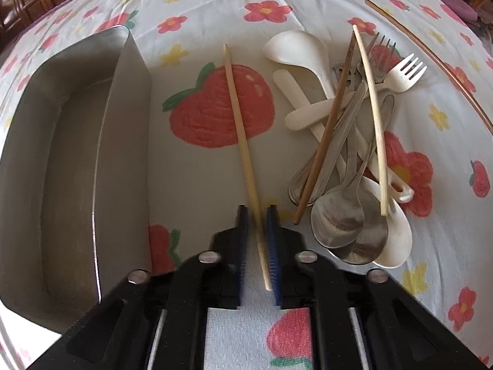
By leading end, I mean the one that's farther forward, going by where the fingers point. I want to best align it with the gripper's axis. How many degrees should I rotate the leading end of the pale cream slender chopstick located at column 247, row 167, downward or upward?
turn it 50 deg downward
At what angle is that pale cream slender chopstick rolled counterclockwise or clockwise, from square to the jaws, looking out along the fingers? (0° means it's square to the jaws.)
14 deg counterclockwise
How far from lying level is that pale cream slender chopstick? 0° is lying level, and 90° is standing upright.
1 deg
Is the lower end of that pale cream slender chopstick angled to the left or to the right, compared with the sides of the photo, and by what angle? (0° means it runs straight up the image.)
11 deg to the right
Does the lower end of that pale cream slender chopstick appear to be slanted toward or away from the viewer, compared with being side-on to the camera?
toward the viewer
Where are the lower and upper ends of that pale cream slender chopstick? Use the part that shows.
column 272, row 290 and column 224, row 44
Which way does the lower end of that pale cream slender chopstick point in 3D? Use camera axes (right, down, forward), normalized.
(0.17, 0.94, -0.30)
